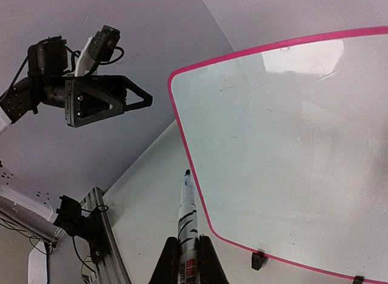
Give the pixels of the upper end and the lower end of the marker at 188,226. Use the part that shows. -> 189,170 and 187,283
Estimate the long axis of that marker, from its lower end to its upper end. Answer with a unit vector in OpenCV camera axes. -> x=-0.01, y=-0.45, z=0.89
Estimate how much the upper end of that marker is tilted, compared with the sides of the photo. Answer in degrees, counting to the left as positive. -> -1
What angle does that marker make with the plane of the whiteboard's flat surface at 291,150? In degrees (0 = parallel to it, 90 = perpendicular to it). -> 48°
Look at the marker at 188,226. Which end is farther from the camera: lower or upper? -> upper
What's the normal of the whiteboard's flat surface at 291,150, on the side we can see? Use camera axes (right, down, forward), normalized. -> x=-0.65, y=0.42, z=-0.63
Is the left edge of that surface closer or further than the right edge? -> further
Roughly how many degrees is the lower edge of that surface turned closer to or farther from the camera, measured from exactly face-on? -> farther by 29°
